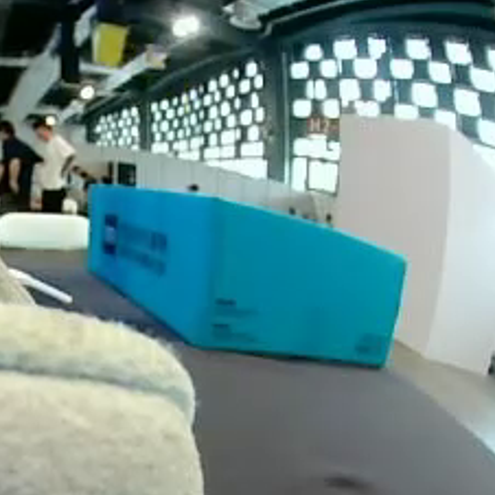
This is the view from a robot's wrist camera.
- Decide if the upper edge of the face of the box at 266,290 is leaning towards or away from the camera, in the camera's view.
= Towards.
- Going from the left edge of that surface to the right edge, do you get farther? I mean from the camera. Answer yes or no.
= Yes.
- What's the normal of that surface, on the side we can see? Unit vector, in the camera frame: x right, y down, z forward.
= [0.55, 0.17, -0.82]
